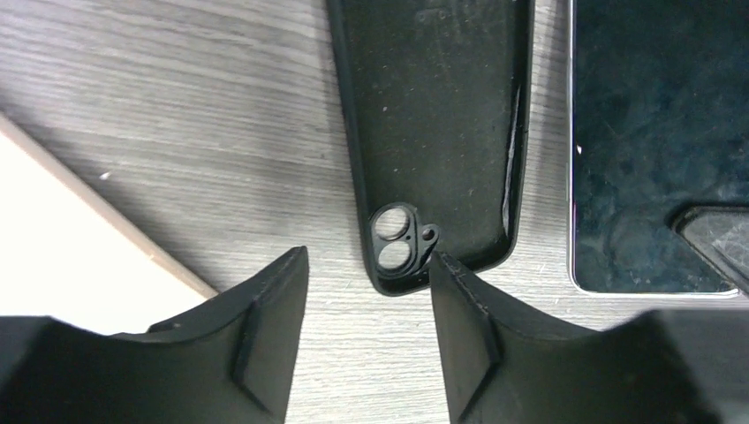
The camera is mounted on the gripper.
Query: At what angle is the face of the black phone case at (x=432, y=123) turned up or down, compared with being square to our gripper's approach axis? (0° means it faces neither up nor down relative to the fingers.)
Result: 24 degrees up.
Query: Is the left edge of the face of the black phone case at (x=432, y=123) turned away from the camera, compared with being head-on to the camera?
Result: No.
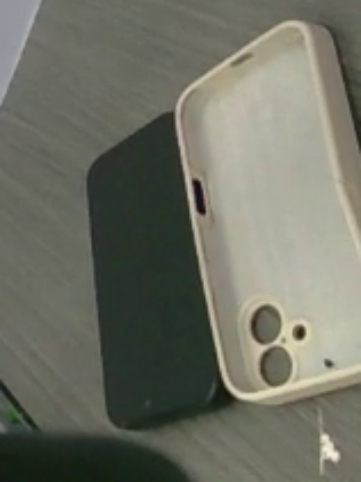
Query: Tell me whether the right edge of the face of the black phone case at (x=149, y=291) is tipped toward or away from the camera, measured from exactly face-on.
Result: Toward.
